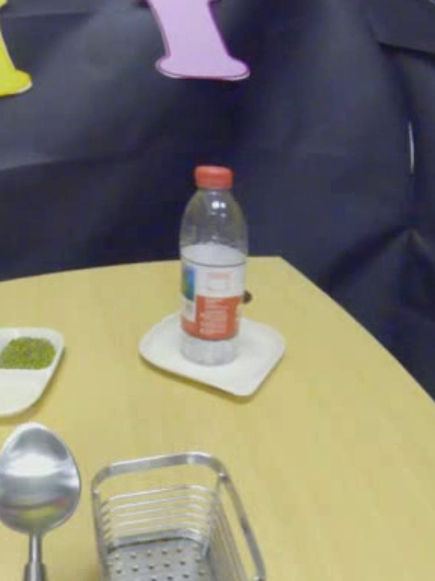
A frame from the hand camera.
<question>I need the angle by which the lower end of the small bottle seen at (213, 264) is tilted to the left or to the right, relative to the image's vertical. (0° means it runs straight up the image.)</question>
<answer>0°.</answer>
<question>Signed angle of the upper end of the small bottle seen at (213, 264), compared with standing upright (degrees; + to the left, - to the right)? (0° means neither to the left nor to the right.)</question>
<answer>-2</answer>
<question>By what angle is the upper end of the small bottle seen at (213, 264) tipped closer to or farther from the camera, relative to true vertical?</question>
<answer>8° farther from the camera.</answer>
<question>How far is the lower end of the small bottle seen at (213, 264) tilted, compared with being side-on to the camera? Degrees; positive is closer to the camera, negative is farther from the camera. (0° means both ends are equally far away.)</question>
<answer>-13</answer>
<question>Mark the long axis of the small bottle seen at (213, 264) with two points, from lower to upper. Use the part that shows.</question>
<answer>(208, 364) and (210, 166)</answer>
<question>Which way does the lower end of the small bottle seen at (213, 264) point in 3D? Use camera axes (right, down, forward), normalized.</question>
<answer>x=-0.06, y=0.96, z=0.28</answer>
